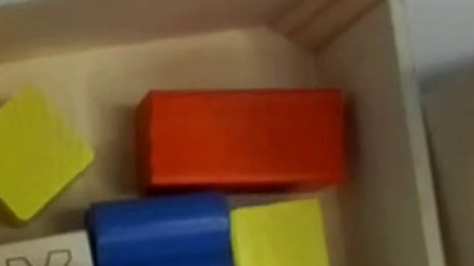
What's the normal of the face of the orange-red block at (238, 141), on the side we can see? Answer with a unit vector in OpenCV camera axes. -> [0.25, -0.11, -0.96]
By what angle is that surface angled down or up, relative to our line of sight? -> 6° up
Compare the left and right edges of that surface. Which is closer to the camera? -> the left edge
